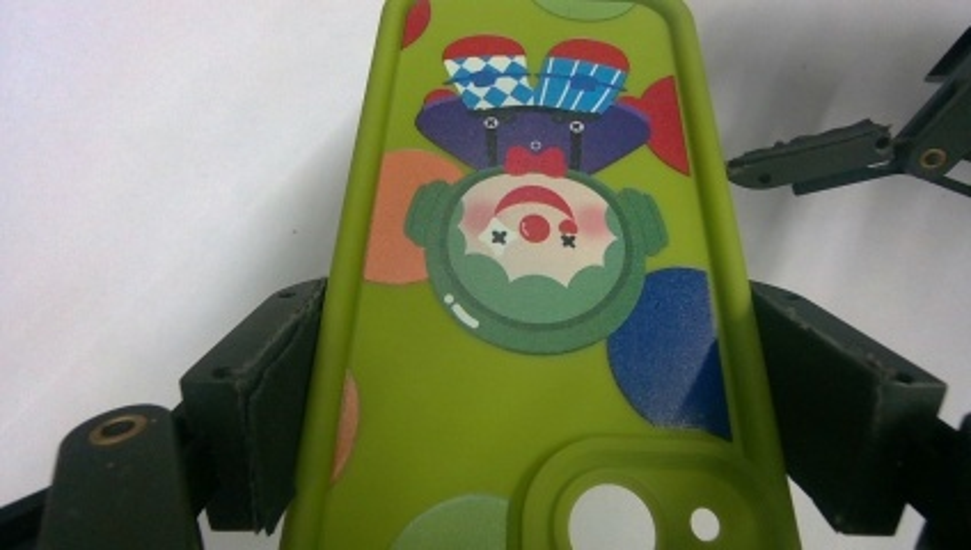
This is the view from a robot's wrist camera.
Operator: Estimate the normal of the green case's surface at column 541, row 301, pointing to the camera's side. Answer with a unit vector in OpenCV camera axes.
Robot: [-0.01, -0.44, -0.90]
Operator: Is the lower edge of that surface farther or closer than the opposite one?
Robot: Closer
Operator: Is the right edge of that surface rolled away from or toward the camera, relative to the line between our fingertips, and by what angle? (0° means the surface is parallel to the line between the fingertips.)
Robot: 0°
